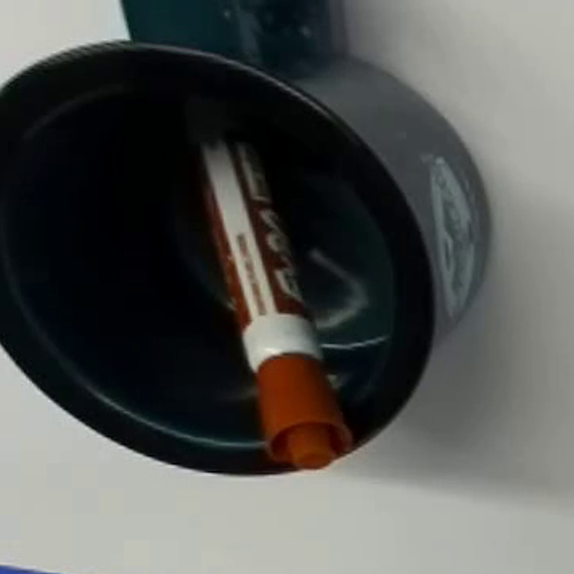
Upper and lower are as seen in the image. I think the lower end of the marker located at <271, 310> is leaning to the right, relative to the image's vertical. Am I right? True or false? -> True
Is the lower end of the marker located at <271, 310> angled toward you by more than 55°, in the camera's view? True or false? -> False
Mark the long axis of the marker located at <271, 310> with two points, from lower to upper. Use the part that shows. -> <318, 469> and <221, 137>
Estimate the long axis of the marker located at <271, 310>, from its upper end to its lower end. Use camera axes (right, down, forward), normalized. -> x=0.16, y=0.73, z=-0.66
